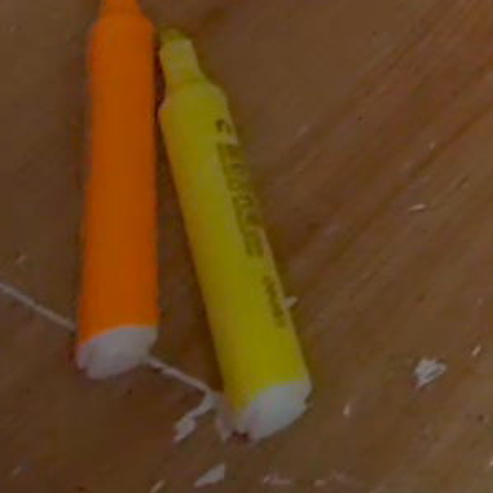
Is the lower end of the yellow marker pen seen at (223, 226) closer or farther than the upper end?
Closer.

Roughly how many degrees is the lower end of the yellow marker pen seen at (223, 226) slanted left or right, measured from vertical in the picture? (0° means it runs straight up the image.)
15° right.

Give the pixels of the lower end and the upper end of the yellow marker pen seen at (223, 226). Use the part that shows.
(279, 430) and (170, 30)

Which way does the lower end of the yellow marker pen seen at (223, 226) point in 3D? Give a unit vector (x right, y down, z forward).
[0.30, 0.80, -0.51]

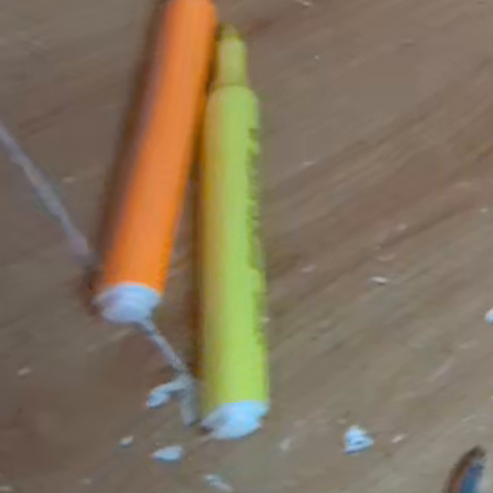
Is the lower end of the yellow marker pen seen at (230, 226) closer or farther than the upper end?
Closer.

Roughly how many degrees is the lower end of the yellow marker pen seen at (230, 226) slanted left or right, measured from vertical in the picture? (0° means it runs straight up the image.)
1° right.

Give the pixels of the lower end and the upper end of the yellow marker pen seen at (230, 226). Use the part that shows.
(233, 437) and (228, 28)

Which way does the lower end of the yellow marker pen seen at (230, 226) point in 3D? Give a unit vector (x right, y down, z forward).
[0.08, 0.90, -0.43]

